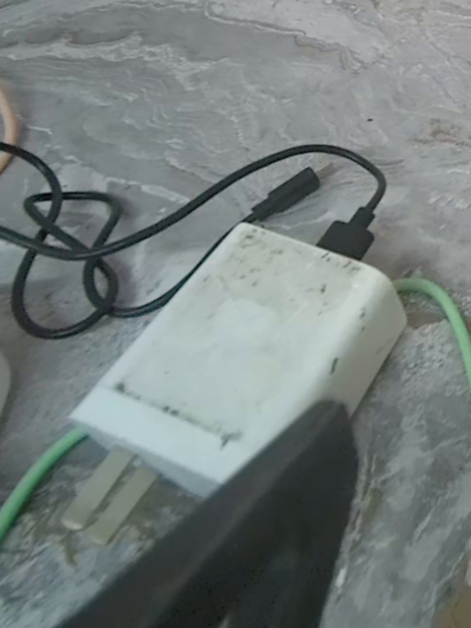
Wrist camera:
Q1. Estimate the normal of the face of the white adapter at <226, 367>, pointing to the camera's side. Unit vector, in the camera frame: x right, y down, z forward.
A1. [-0.38, -0.52, -0.77]

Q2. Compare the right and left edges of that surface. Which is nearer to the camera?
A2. The right edge.

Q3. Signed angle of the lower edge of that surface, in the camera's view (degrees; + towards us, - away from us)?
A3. 31

